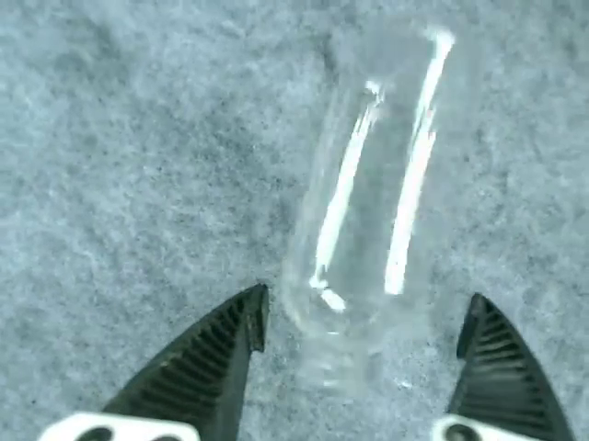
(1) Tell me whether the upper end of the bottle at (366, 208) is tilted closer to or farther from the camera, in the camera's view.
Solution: Farther from the camera.
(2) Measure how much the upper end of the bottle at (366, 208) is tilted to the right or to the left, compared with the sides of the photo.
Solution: To the right by 13 degrees.
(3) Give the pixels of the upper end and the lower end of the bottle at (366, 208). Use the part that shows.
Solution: (410, 18) and (325, 387)
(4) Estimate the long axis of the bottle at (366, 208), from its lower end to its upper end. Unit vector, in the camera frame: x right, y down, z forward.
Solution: [0.24, -0.96, 0.11]
